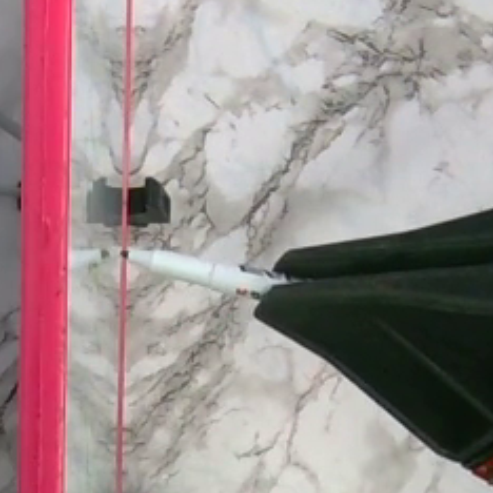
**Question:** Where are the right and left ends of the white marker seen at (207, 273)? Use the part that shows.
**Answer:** (291, 291) and (125, 255)

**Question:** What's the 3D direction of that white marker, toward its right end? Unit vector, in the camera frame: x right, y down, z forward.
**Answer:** [0.96, 0.22, -0.17]

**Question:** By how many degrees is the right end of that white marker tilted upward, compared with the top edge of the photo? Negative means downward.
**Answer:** -12

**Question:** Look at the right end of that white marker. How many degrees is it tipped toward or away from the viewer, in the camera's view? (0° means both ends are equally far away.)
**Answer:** toward by 12°

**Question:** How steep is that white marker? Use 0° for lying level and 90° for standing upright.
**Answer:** 45°

